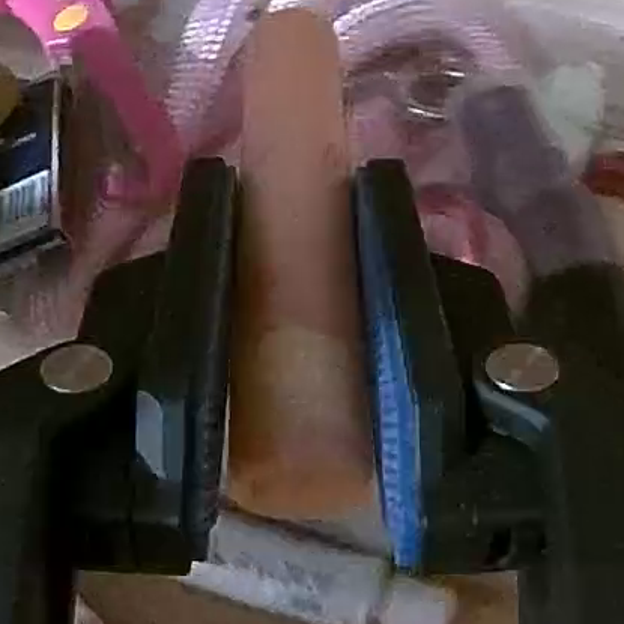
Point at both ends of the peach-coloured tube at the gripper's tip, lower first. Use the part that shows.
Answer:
(x=304, y=518) and (x=289, y=9)
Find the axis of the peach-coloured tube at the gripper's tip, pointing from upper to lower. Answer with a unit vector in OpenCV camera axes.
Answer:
[0.03, 0.83, -0.56]
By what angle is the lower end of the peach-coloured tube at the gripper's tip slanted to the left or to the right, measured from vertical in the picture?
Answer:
Right by 2 degrees
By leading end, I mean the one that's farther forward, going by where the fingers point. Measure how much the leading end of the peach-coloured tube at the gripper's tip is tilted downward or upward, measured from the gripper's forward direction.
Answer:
Up by 20 degrees
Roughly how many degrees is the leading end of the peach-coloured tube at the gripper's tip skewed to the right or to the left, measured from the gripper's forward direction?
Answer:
Left by 1 degree
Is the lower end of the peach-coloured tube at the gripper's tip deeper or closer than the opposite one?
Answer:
Closer
